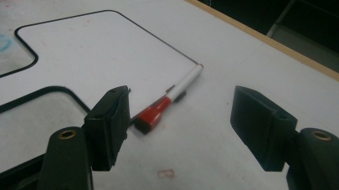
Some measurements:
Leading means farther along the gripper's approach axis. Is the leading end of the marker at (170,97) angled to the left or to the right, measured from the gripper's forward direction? Right
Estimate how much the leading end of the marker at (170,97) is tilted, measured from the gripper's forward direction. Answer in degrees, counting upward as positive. 19
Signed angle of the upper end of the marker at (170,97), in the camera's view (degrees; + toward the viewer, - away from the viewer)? -46
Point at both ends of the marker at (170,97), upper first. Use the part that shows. (202,65) and (137,129)
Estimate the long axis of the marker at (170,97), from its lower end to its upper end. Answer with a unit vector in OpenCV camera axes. [0.52, -0.51, 0.69]
